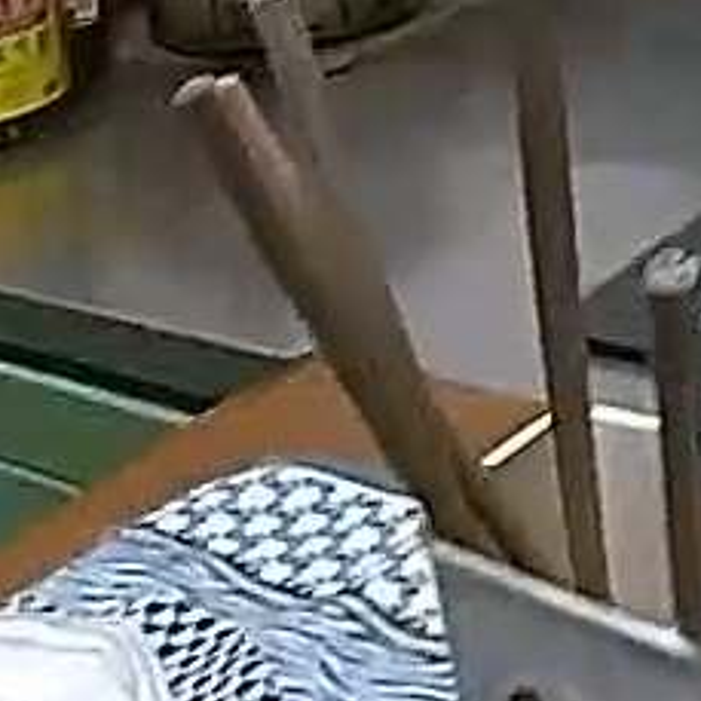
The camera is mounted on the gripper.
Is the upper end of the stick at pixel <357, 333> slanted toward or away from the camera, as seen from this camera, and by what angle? Toward the camera by 25°.
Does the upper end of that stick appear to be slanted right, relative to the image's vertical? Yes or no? No.
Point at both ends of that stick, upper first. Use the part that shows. <208, 72> and <513, 592>
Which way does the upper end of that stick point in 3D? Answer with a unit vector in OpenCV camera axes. x=-0.47, y=-0.77, z=-0.42
